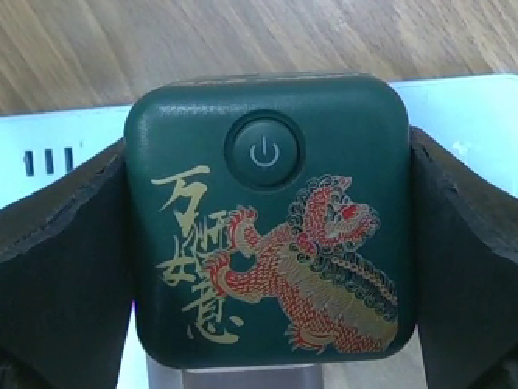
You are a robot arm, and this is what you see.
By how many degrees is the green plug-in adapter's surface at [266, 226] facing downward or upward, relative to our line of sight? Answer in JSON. {"direction": "down", "degrees": 15}
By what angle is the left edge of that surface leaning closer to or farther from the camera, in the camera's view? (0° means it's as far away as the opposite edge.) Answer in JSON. {"direction": "farther", "degrees": 1}
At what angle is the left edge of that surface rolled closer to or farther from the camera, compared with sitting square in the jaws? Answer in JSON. {"direction": "closer", "degrees": 2}
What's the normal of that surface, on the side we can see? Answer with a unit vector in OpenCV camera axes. [-0.04, 0.21, -0.98]
